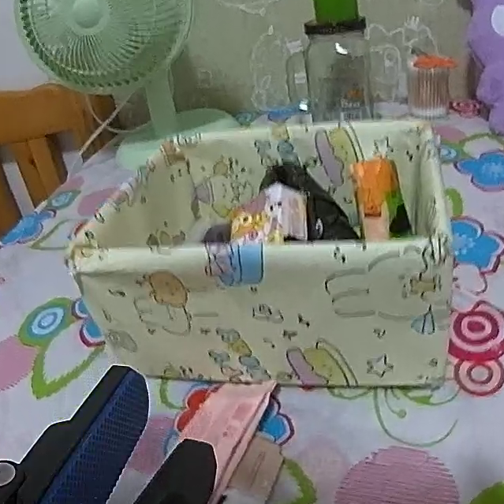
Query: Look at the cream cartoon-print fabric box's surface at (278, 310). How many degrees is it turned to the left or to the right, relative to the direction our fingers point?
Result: to the left by 5°
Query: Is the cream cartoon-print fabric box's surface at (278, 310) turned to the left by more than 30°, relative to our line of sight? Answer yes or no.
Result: no
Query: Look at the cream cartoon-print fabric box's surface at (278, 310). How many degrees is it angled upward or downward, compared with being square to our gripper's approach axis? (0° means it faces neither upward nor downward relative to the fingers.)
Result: downward by 20°
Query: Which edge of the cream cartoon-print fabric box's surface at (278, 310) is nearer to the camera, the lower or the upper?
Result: the upper edge
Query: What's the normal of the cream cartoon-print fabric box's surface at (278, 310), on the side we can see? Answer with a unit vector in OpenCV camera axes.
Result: x=-0.22, y=0.59, z=-0.78
